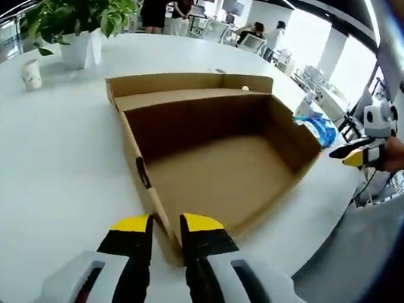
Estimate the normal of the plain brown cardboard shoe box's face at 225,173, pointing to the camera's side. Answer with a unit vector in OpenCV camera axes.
[0.27, -0.61, -0.74]
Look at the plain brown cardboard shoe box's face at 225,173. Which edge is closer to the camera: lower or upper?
the lower edge
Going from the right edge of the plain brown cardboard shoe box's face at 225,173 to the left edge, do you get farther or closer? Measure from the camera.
closer
